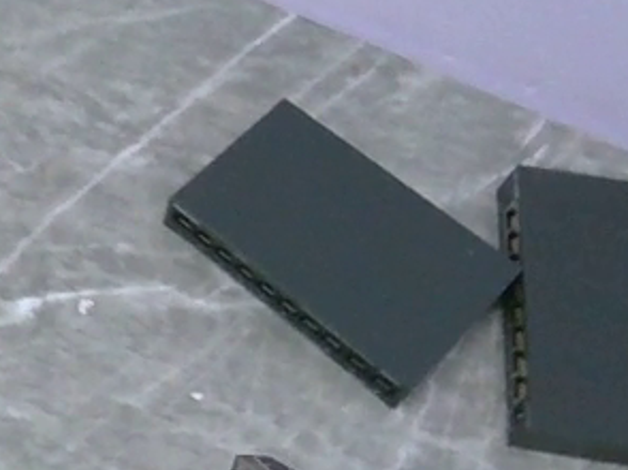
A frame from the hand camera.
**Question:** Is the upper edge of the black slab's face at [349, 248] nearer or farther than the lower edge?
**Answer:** Farther

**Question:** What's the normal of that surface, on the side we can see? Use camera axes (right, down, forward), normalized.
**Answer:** x=0.26, y=-0.52, z=-0.81

